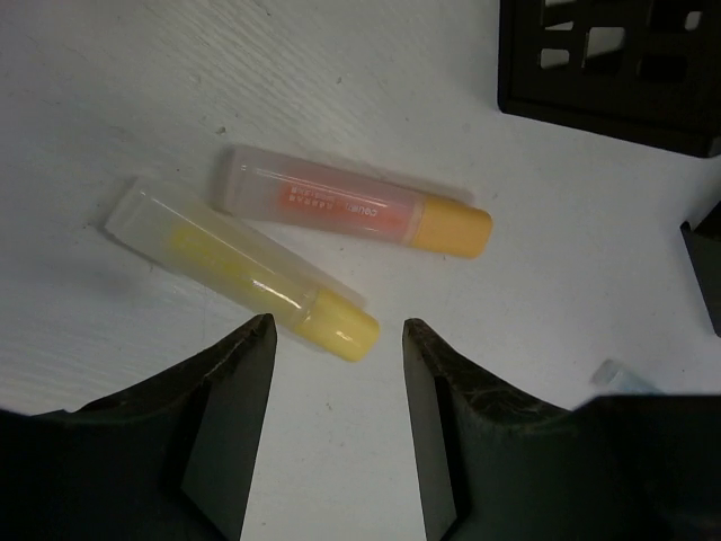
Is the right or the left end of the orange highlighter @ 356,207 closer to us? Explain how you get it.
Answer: Ends: right 489,238; left 221,175
Axis, left to right (right, down, forward): (0.88, 0.14, 0.46)
Result: The left end.
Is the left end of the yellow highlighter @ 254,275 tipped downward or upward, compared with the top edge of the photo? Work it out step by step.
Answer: Ends: left 123,196; right 372,346
Result: Upward.
